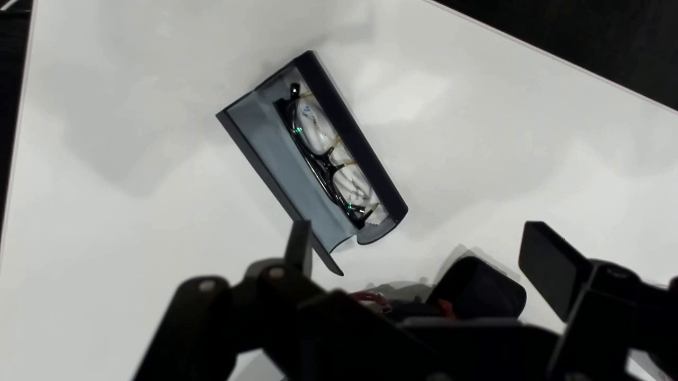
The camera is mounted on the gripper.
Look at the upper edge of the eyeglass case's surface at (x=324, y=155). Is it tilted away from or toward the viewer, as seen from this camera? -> Toward
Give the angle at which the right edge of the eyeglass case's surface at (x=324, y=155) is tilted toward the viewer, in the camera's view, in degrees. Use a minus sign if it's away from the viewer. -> 10
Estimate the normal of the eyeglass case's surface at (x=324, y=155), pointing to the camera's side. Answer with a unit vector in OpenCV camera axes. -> (-0.14, 0.39, -0.91)
